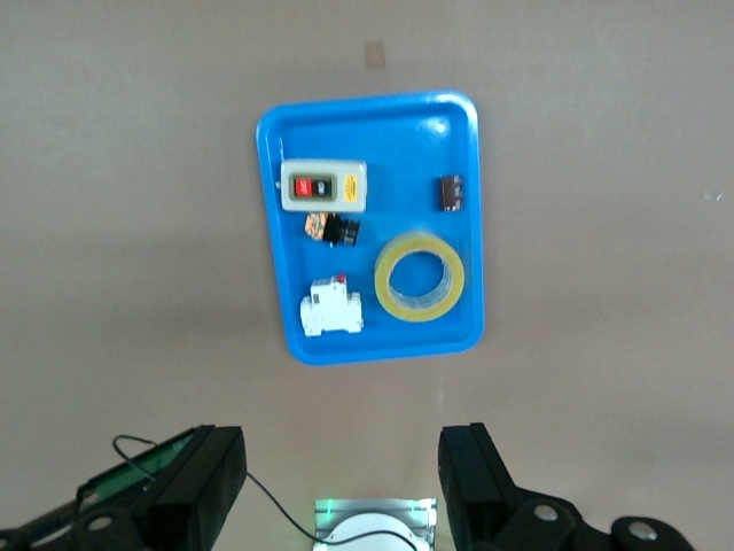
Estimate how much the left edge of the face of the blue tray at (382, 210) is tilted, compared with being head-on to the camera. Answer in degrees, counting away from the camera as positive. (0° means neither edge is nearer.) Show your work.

Normal (right, down, forward): [0.02, 0.26, -0.97]
Result: -3

